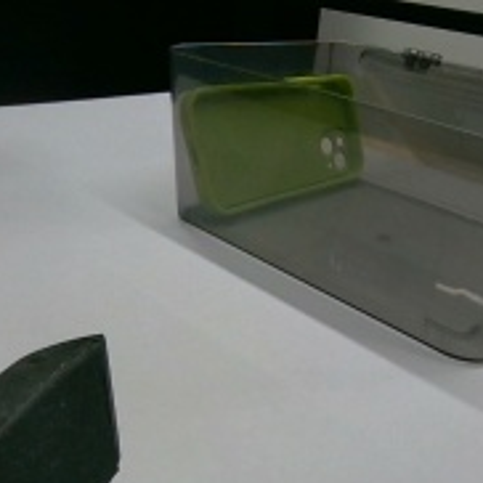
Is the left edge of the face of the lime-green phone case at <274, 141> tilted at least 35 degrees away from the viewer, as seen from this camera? yes
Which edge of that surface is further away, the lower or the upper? the lower edge
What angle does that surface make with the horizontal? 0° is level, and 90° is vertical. 89 degrees
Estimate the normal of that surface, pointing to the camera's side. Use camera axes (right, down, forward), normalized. x=-0.76, y=0.27, z=-0.60
